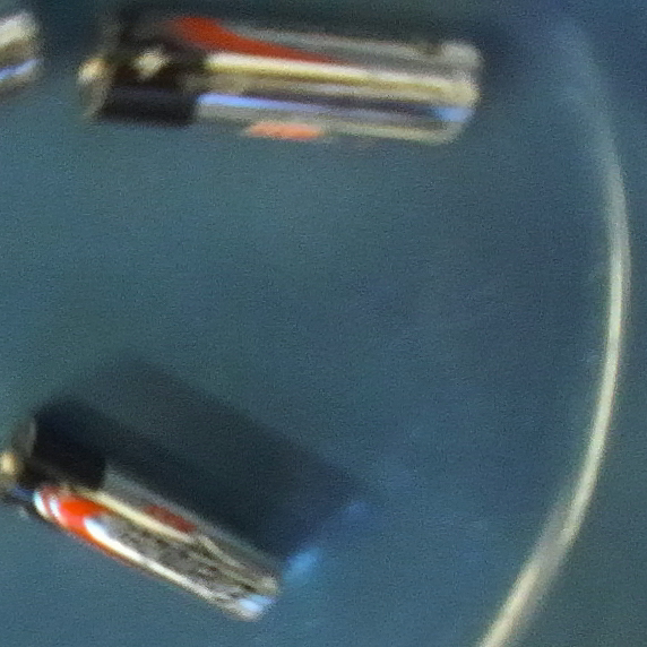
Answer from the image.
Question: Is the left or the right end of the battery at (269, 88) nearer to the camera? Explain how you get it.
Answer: Ends: right (478, 97); left (79, 80)
Axis, left to right (right, down, forward): (0.91, 0.08, 0.41)
Result: Left.

